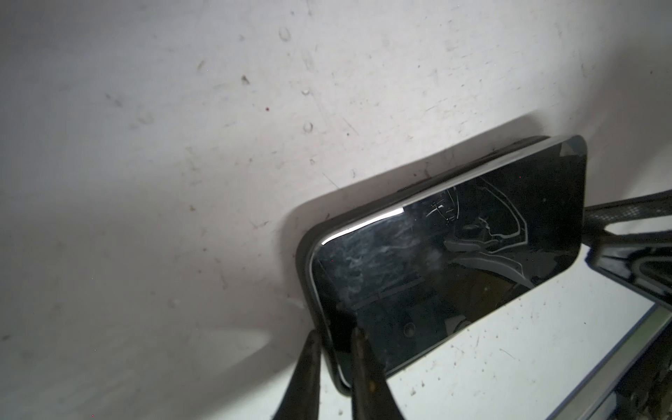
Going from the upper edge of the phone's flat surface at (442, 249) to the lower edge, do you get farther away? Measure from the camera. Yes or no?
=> yes
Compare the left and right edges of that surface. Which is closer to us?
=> the left edge
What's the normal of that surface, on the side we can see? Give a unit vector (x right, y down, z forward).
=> x=0.32, y=0.21, z=-0.92
